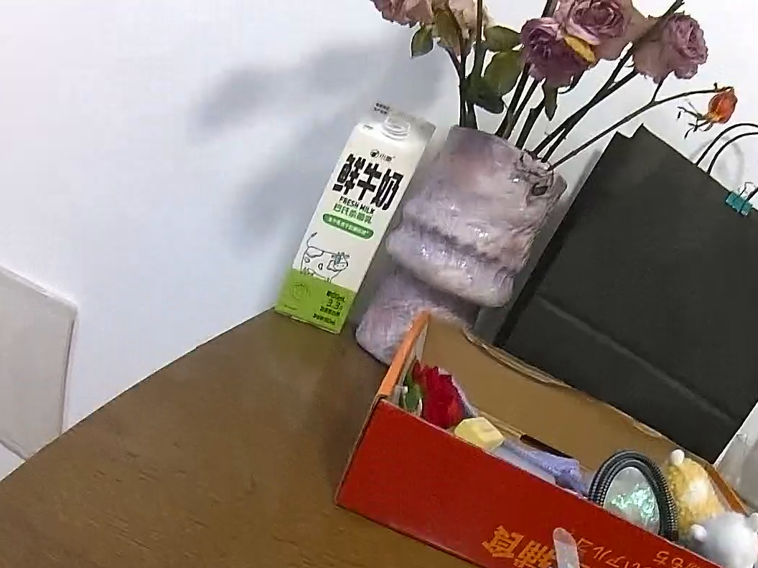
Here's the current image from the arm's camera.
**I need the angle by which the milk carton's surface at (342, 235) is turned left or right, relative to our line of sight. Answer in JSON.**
{"direction": "left", "degrees": 6}

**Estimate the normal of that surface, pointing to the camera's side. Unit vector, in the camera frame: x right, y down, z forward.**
(-0.03, 0.20, -0.98)

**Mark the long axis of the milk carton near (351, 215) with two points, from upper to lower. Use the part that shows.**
(401, 110) and (307, 322)

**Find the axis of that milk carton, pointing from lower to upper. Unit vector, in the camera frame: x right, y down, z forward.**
(0.38, -0.90, -0.19)

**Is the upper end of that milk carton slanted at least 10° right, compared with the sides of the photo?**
Yes

